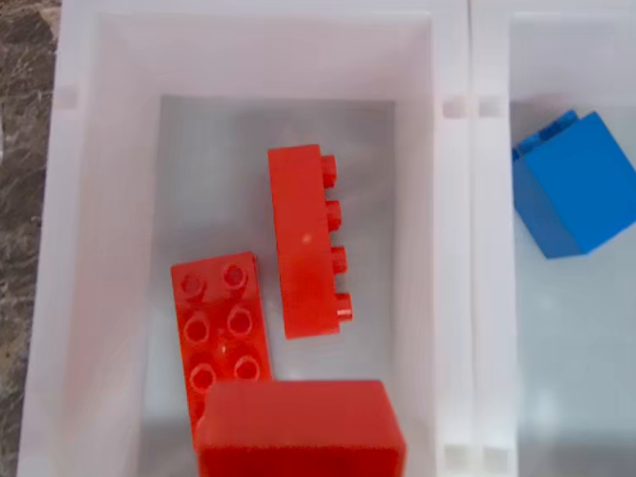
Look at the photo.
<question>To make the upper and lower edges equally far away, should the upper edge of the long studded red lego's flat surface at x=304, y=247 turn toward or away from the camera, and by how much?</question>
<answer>Turn it 2 deg toward the camera</answer>
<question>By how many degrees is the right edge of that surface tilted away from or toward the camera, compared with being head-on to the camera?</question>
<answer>3 deg toward the camera</answer>
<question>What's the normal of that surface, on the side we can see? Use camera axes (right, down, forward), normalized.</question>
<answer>[-0.03, -0.05, -1.00]</answer>
